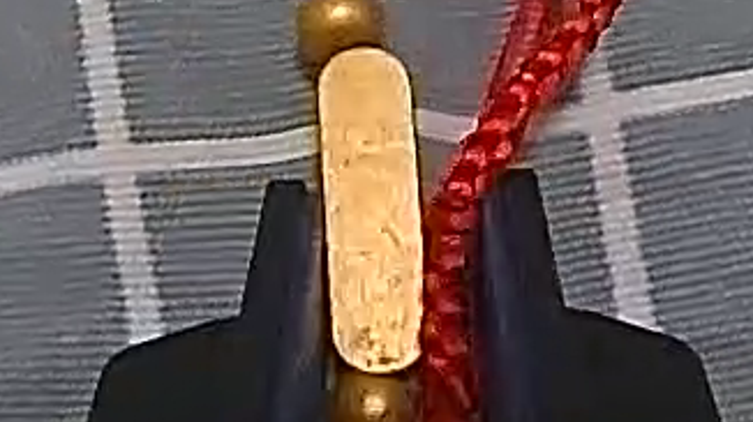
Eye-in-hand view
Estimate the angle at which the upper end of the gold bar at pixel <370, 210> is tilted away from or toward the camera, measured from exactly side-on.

31° away from the camera

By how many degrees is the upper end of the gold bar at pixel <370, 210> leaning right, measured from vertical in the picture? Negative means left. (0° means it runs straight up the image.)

-3

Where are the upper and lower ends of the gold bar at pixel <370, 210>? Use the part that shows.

<360, 46> and <380, 373>

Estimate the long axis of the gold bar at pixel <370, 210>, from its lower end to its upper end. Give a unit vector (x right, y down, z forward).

x=-0.05, y=-0.86, z=0.50

